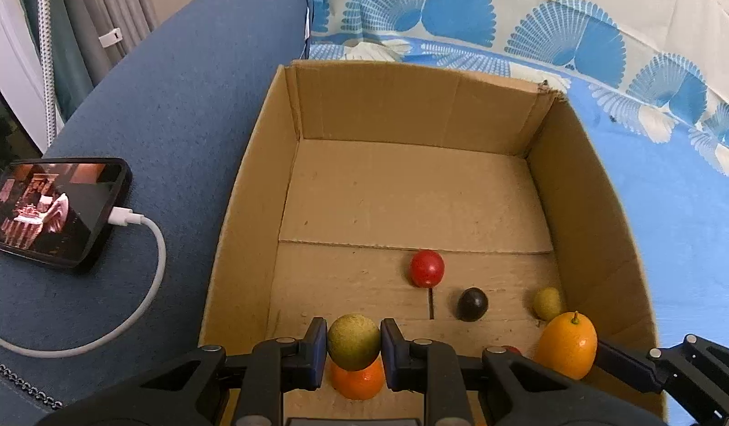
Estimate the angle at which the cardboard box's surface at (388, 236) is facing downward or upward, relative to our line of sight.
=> up by 30°
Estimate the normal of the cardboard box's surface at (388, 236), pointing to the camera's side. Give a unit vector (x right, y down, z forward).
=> (0.04, -0.55, -0.83)
